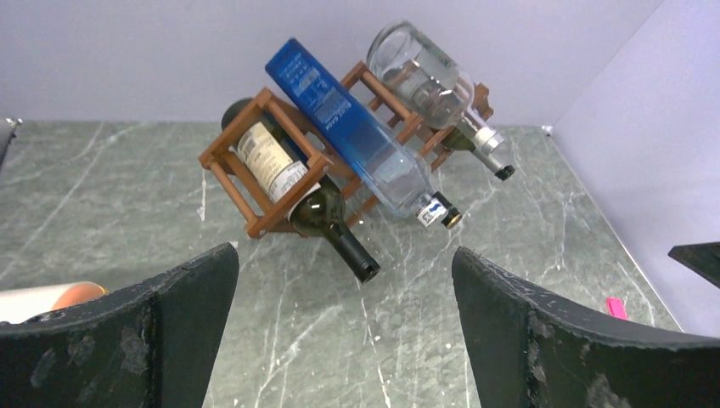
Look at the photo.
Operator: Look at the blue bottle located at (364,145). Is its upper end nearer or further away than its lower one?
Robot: Further away
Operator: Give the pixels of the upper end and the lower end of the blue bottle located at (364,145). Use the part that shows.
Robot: (277,52) and (446,232)
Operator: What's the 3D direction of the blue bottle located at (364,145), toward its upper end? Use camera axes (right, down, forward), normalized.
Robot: [-0.64, -0.72, 0.27]
